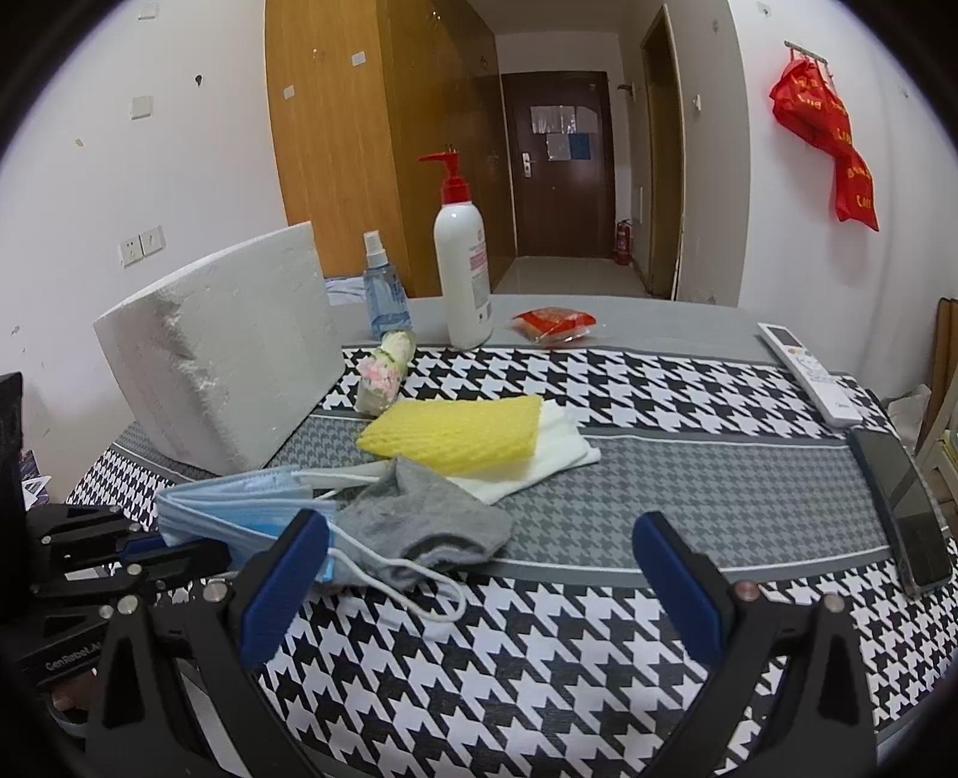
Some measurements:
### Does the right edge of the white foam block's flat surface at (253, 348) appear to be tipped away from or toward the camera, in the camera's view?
Away

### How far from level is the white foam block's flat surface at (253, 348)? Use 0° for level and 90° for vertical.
90°

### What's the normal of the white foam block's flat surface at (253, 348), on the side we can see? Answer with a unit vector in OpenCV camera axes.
x=0.97, y=0.05, z=-0.24

